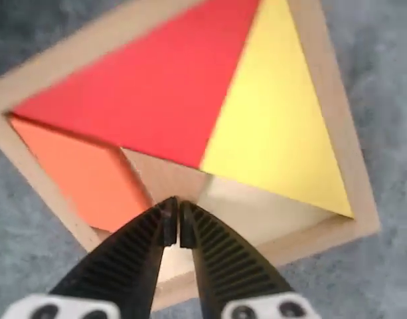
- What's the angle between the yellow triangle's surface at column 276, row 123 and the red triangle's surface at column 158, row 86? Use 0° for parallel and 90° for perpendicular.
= 1 degree
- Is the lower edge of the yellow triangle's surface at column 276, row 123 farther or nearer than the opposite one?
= farther
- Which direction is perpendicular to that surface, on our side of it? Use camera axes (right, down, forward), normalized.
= [0.06, 0.44, -0.90]
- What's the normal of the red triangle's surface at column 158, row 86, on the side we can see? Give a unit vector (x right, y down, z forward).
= [0.08, 0.42, -0.90]
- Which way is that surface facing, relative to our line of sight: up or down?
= down
